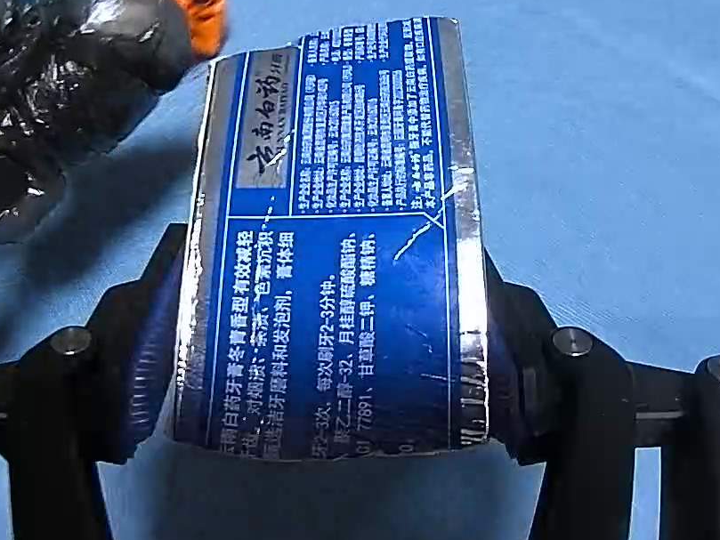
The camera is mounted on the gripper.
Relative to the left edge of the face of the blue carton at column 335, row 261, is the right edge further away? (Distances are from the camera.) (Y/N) N
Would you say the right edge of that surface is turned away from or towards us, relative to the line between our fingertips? towards us
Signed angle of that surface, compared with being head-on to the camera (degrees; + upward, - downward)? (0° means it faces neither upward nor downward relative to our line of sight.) 14
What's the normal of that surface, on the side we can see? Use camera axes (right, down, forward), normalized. [-0.11, -0.22, -0.97]
